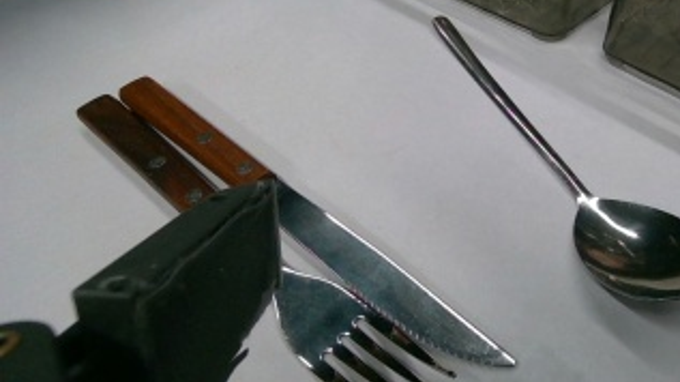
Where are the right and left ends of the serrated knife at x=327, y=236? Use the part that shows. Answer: x=506, y=378 and x=131, y=80
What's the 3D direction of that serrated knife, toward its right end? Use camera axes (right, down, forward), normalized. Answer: (0.68, 0.51, -0.52)
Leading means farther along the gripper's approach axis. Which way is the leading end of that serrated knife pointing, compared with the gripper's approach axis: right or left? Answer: Left
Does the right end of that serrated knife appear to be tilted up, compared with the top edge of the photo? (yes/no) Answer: No
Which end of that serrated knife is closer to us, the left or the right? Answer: Right
